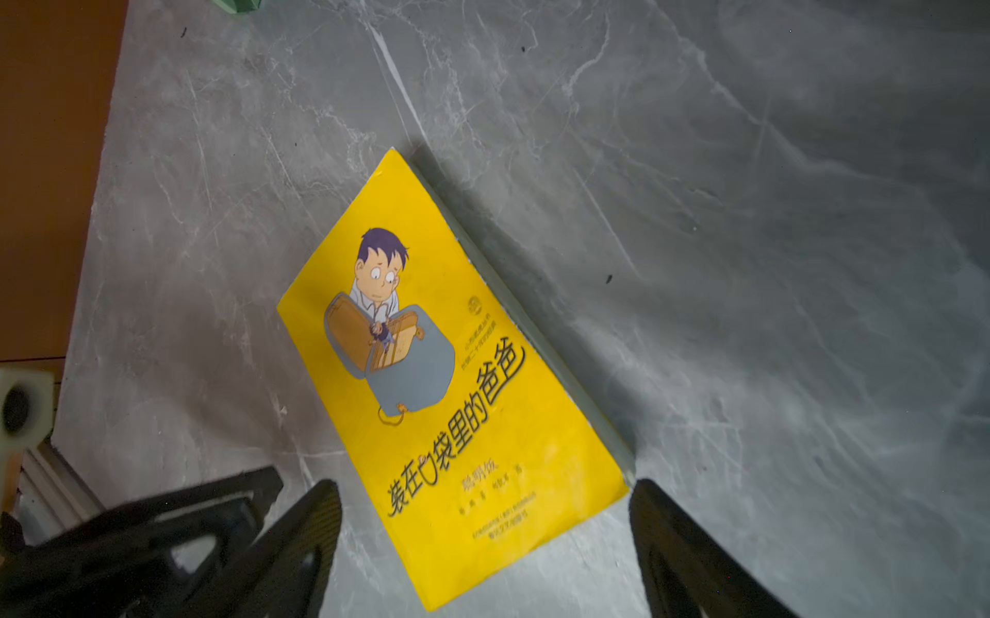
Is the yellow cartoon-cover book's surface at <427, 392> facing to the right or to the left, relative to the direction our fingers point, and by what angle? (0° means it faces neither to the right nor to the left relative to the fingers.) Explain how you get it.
Normal (right, down, forward): x=-0.42, y=0.01, z=-0.91
Fingers: x=-0.04, y=-0.47, z=0.88
Result: 30 degrees to the left
